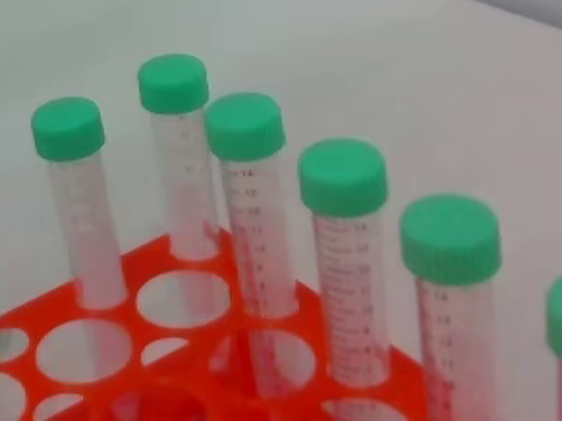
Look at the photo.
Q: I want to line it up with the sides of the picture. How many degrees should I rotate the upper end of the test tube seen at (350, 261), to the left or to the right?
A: turn it to the right by 5 degrees
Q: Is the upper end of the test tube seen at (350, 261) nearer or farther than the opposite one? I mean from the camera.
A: nearer
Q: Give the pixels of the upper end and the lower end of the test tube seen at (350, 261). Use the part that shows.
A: (340, 139) and (362, 389)
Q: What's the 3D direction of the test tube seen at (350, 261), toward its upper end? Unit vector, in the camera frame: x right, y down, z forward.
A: [-0.06, -0.79, -0.61]
